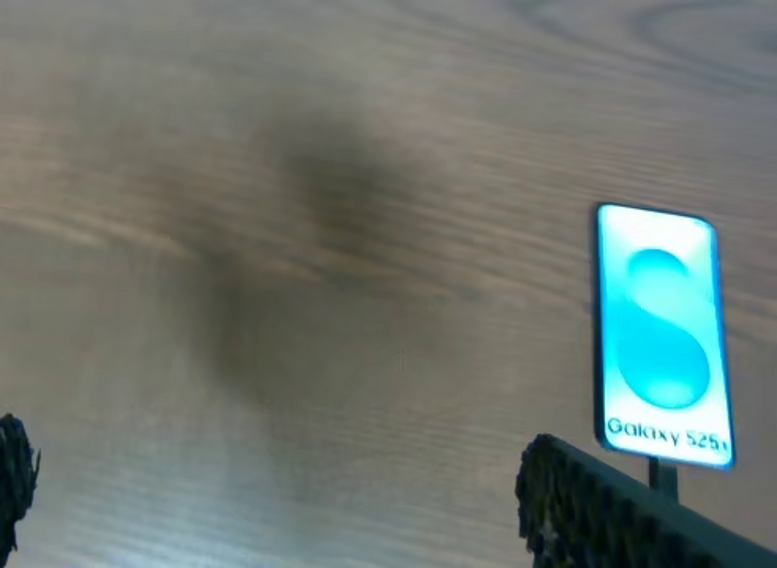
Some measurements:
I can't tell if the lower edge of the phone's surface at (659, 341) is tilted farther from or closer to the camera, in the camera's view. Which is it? closer
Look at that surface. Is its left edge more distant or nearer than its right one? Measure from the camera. nearer
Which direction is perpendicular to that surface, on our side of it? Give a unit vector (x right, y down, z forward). (0.20, -0.31, -0.93)
